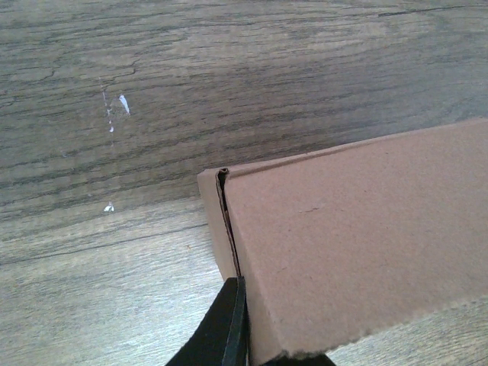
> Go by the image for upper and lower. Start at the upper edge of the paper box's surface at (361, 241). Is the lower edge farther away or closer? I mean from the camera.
closer
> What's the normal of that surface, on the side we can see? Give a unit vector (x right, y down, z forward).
(-0.07, -0.79, -0.61)
